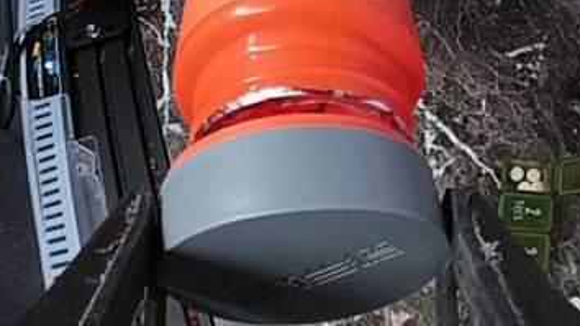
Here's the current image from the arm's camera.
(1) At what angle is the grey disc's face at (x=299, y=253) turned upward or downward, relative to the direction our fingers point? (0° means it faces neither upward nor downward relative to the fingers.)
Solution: 1° downward
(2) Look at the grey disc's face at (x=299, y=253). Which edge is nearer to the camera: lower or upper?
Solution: The upper edge
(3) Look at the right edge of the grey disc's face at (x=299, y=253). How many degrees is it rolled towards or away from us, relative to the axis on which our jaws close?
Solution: 5° away from us
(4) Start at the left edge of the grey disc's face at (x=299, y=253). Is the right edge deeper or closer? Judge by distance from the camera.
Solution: Deeper
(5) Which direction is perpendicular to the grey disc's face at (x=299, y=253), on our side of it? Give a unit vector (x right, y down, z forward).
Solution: [0.08, 0.76, -0.65]
